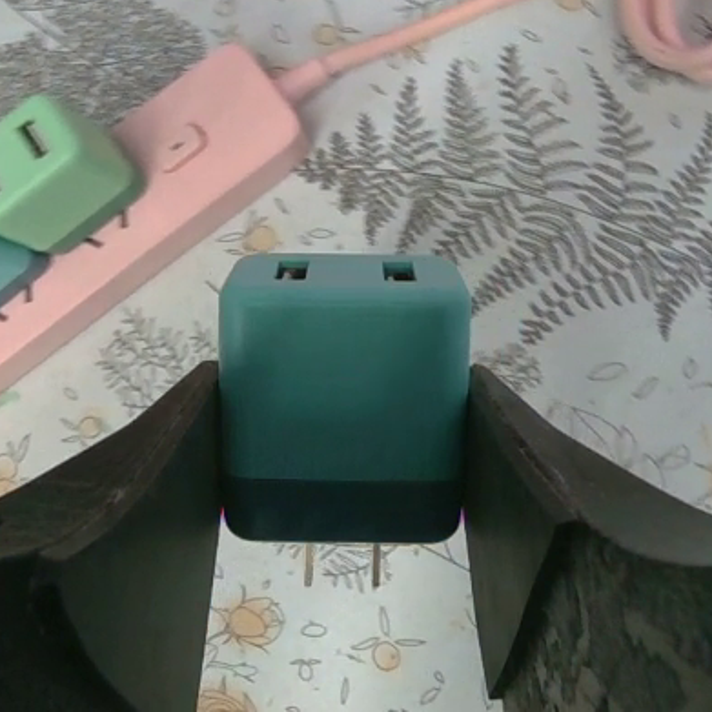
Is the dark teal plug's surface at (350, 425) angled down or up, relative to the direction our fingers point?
Up.
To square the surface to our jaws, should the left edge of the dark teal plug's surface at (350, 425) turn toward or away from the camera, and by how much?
Turn it toward the camera by 2°.
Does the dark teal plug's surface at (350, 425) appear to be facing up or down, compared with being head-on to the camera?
Down.
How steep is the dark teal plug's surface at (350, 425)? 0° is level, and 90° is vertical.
21°.
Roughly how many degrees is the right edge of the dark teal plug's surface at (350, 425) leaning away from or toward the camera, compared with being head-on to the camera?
Toward by 3°.
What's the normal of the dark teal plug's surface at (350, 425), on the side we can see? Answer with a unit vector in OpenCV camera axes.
[-0.04, 0.32, -0.95]
